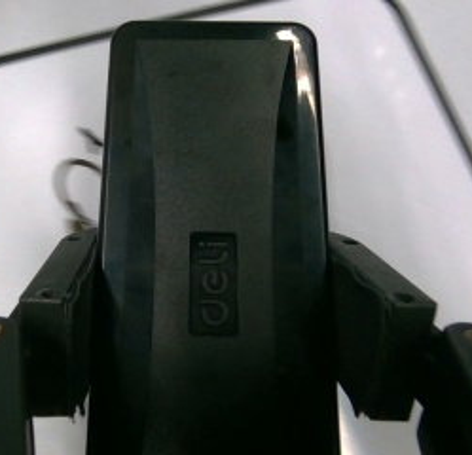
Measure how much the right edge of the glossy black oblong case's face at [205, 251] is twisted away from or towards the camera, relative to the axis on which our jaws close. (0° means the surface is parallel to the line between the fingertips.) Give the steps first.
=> Normal (right, down, forward): (0.12, -0.20, -0.97)
Line between the fingertips: (0.98, 0.01, 0.18)
Result: Towards the camera by 3°
